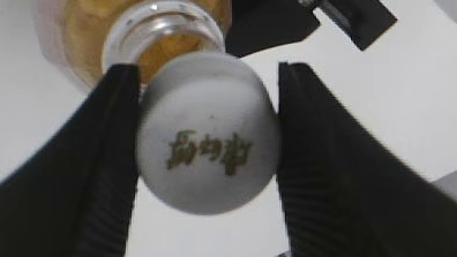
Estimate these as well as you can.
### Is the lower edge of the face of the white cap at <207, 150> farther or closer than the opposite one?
farther

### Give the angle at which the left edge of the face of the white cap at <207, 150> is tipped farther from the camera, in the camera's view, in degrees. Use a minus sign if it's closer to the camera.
-6

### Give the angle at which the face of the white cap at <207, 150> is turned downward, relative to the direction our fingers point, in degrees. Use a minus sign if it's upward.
-14

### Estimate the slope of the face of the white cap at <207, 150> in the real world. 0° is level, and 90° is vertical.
23°

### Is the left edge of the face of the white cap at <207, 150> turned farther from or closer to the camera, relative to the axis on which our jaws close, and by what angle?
5° closer

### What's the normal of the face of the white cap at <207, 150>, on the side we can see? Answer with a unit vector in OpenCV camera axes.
(0.13, 0.42, -0.90)

